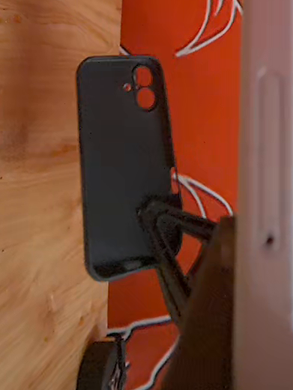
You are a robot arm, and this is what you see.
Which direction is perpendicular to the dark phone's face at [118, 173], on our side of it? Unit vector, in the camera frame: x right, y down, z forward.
[0.50, 0.01, -0.86]
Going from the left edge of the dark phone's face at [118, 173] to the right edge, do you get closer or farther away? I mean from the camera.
Farther away
